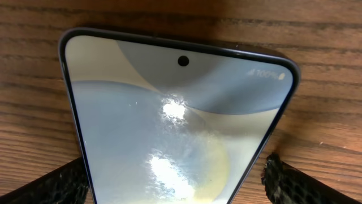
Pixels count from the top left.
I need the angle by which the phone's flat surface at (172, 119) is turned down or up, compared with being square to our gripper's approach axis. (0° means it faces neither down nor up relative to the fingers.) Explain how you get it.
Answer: Normal (right, down, forward): (-0.01, 0.54, -0.84)
Fingers: (0.01, -0.44, 0.90)
Result: down by 7 degrees
